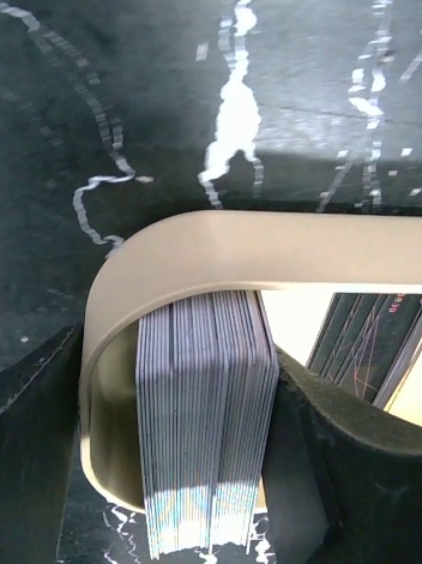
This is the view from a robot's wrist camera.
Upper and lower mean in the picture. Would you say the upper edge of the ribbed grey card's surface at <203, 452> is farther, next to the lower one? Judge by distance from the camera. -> no
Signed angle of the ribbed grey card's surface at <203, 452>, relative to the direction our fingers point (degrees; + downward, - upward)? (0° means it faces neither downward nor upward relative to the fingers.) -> -17
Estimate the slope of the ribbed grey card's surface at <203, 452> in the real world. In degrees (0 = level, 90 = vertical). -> 4 degrees
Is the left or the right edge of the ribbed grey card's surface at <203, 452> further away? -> right
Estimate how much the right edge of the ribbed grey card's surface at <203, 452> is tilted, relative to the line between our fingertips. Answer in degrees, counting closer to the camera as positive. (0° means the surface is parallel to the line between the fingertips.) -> -5
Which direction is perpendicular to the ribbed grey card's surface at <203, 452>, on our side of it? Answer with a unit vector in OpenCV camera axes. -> [0.15, 0.54, -0.83]
